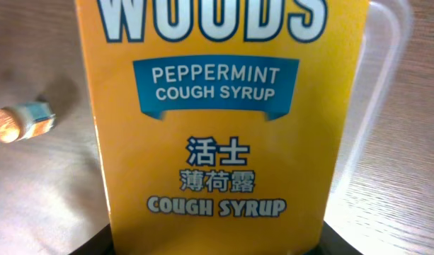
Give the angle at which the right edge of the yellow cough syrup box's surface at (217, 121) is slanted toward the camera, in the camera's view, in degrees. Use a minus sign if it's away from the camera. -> -2
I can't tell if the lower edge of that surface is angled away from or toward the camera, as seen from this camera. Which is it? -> away
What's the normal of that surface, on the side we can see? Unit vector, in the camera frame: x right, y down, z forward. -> (0.02, 0.30, -0.95)
